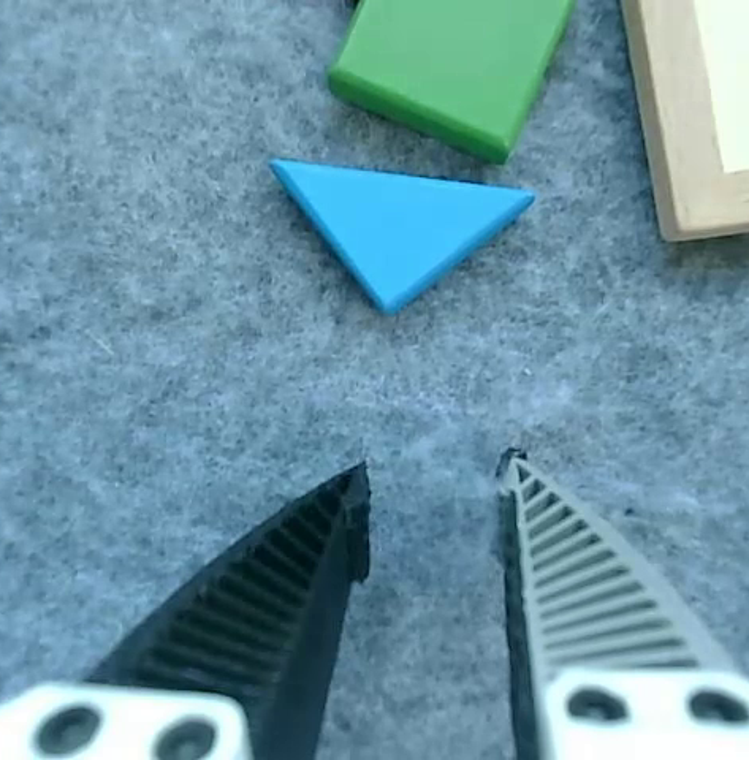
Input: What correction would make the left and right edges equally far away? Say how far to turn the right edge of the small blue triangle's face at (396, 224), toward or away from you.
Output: 0°.
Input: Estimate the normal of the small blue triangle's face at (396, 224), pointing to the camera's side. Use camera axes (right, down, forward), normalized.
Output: (-0.03, -0.06, -1.00)
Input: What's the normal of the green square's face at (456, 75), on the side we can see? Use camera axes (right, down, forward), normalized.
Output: (-0.05, -0.04, -1.00)
